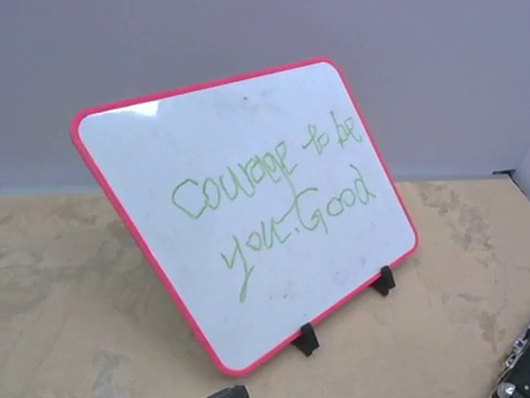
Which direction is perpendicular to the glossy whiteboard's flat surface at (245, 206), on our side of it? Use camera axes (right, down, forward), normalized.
[0.49, -0.30, -0.82]
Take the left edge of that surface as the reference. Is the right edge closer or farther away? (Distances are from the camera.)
Farther away.
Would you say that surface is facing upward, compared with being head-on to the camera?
Yes.
